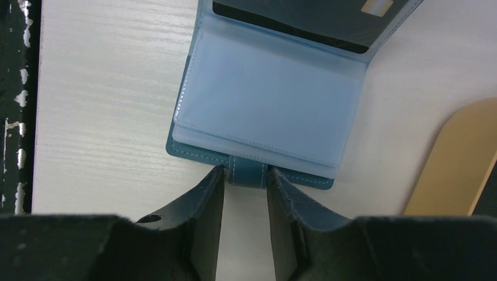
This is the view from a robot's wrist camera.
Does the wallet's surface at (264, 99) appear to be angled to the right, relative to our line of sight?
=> Yes
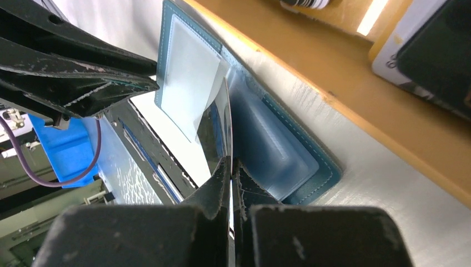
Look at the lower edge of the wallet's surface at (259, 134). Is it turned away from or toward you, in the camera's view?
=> Away from me
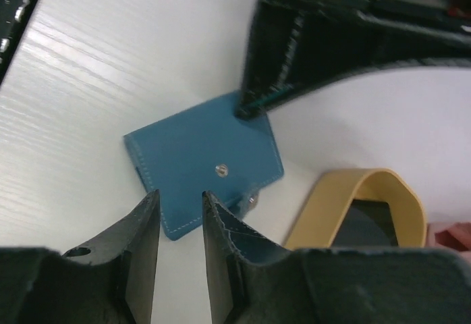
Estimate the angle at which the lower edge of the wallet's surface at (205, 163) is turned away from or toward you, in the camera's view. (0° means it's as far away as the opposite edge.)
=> 2° toward me
